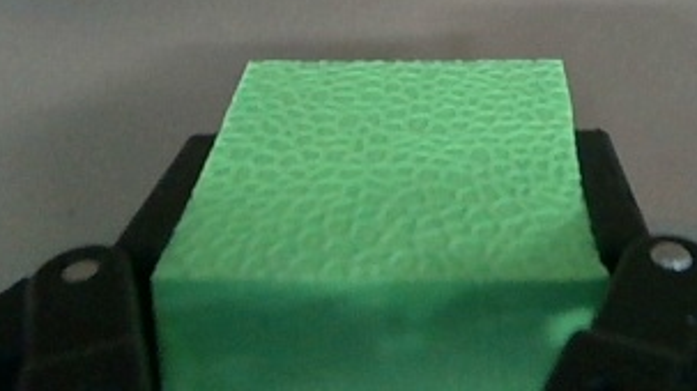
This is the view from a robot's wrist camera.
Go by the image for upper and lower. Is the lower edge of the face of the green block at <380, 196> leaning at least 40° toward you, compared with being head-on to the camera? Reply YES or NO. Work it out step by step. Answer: Normal (right, down, forward): (-0.06, -0.82, -0.57)
Result: YES
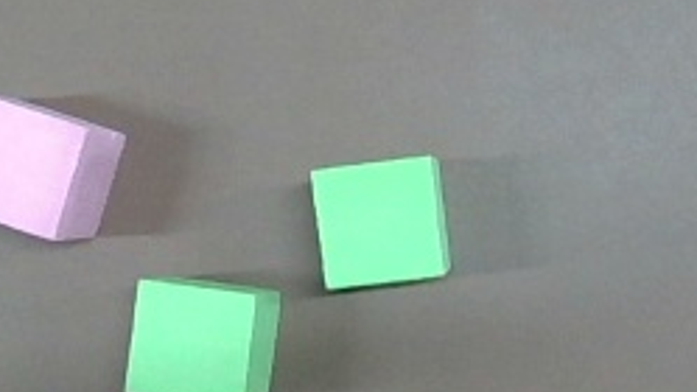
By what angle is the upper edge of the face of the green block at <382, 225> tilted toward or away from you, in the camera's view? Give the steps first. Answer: Normal (right, down, forward): (-0.17, 0.02, -0.99)
Result: Toward by 3°
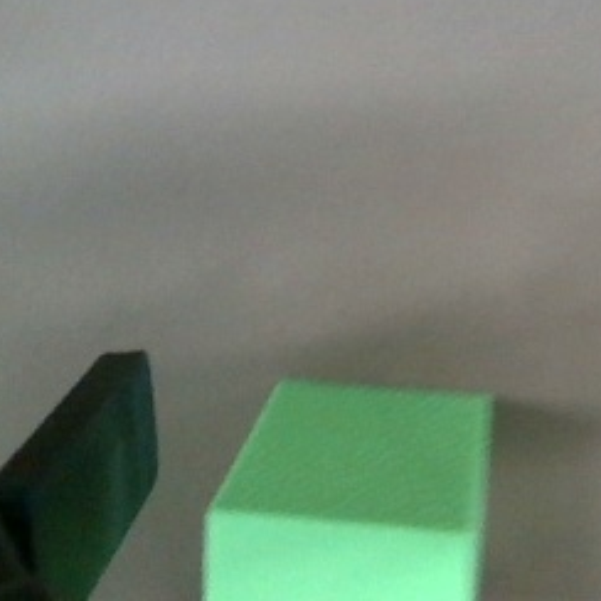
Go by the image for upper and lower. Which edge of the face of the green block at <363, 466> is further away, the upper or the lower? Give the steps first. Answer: Normal (right, down, forward): (0.04, -0.93, -0.35)
Result: Upper
